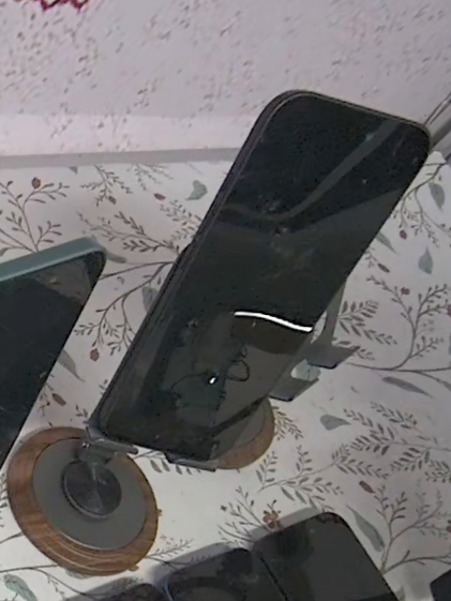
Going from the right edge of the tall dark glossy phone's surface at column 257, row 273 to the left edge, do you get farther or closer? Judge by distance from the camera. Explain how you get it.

Normal (right, down, forward): [0.42, 0.42, -0.80]
Result: Closer.

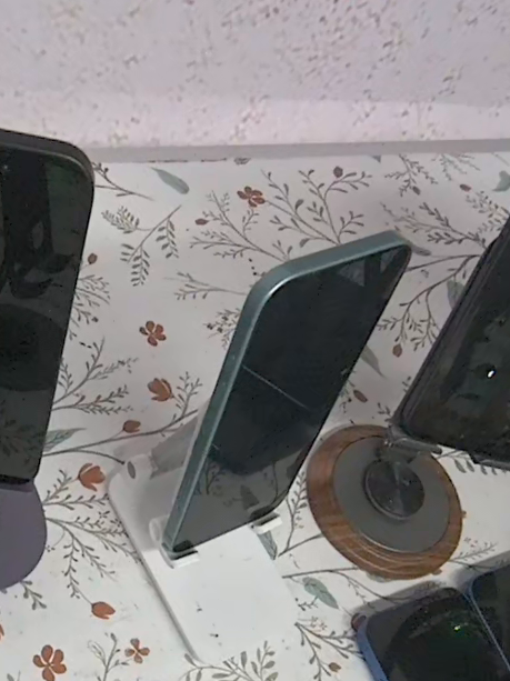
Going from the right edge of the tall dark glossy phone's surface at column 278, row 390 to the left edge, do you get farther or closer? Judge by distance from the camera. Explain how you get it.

Normal (right, down, forward): [0.59, 0.62, -0.52]
Result: Closer.

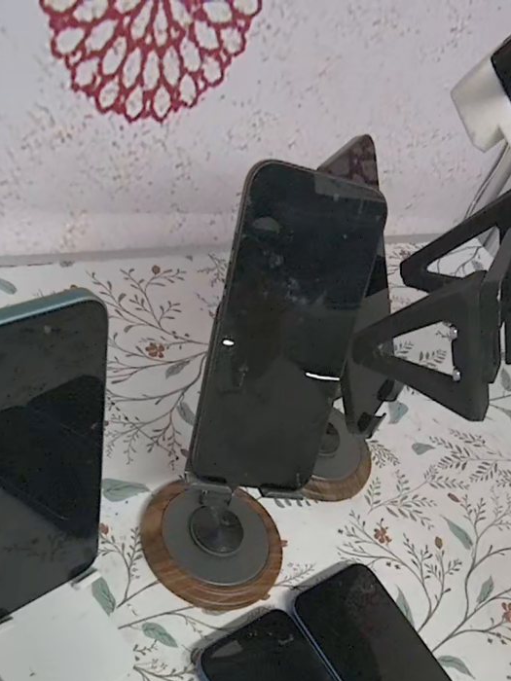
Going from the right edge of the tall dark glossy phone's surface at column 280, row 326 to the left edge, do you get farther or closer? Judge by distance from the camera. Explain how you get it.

Normal (right, down, forward): [0.28, 0.29, -0.91]
Result: Closer.

